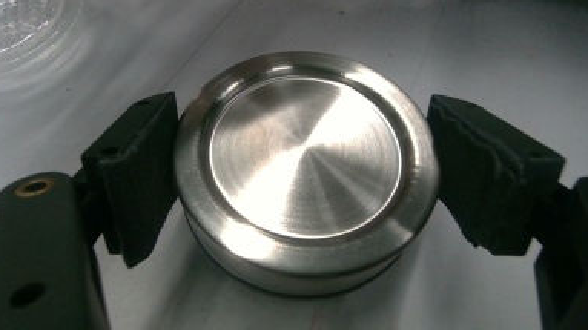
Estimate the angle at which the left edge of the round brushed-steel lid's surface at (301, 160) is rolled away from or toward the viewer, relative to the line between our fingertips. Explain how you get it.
Normal (right, down, forward): [0.05, -0.47, -0.88]
Line between the fingertips: [1.00, 0.00, 0.04]
Result: Toward the viewer by 1 degree

